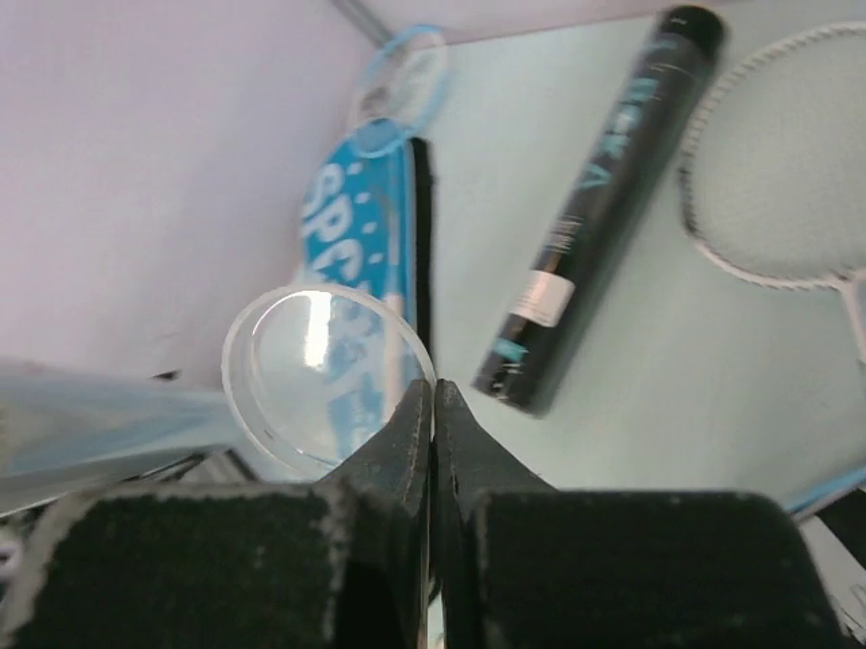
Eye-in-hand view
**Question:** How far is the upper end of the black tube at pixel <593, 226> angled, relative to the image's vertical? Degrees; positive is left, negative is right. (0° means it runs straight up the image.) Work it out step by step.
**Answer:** Ends: upper <703, 8>; lower <504, 403>
Result: -27

